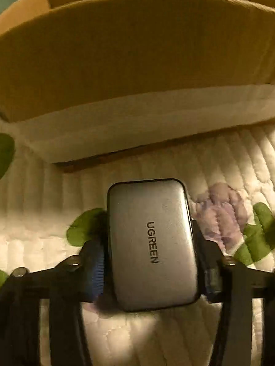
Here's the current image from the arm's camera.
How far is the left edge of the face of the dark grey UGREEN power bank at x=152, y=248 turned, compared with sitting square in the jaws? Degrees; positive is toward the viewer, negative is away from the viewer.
-2
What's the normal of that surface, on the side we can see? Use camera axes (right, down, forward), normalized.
x=-0.08, y=-0.46, z=-0.88
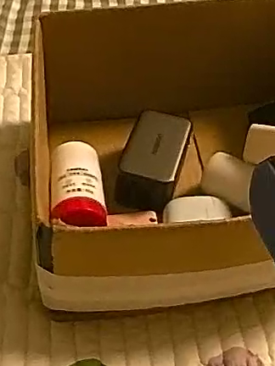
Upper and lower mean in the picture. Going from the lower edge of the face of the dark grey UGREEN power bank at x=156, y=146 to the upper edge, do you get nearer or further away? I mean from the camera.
Further away.
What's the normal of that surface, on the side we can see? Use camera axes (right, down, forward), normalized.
x=0.11, y=-0.57, z=-0.81
